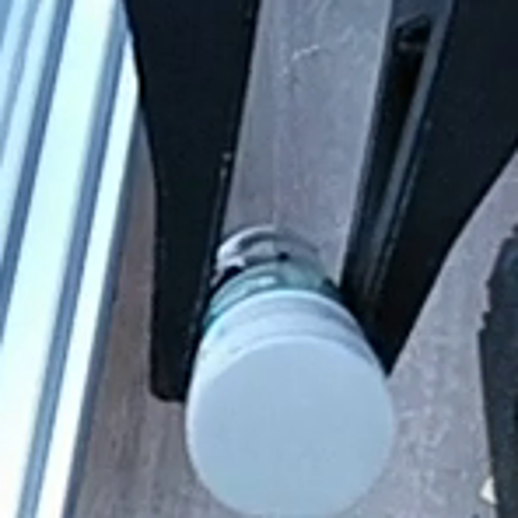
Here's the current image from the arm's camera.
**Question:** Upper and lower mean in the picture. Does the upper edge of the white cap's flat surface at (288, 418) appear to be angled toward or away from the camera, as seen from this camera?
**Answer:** toward

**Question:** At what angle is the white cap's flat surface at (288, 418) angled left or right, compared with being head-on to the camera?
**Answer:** right by 2 deg

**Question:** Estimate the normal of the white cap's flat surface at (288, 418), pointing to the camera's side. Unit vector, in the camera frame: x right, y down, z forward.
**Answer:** [0.02, 0.23, -0.97]

